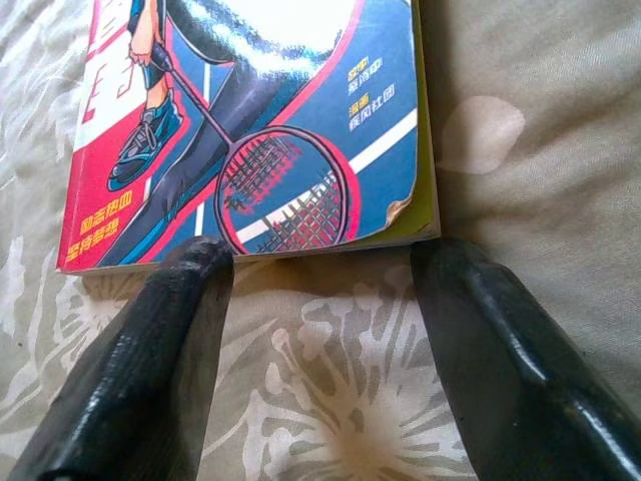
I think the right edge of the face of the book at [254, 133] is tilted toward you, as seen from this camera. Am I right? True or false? true
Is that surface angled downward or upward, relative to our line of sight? up
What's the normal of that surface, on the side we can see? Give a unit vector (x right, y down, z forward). [-0.55, -0.15, -0.82]
